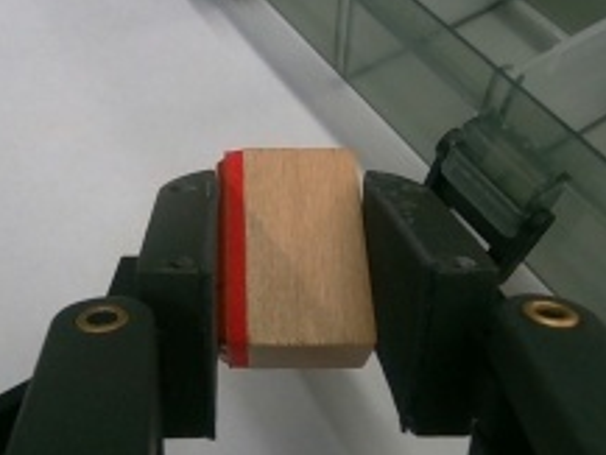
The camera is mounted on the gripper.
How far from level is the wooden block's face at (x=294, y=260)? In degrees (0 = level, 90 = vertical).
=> 8 deg
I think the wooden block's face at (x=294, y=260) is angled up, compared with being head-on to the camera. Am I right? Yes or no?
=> yes
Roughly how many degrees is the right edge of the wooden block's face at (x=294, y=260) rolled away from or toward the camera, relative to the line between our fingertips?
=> toward by 1 deg
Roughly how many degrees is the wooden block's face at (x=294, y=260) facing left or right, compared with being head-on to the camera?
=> right by 3 deg
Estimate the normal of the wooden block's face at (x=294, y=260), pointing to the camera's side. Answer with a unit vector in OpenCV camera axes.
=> [0.07, -0.40, -0.92]
